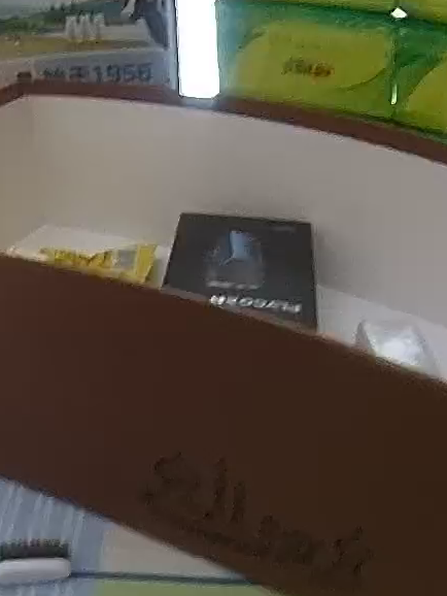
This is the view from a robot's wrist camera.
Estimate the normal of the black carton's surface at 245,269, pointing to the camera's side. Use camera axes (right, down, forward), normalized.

x=0.03, y=-0.87, z=-0.50

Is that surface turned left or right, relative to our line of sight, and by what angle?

Right by 5°

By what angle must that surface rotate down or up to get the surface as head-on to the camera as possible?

Turn it down by 62°

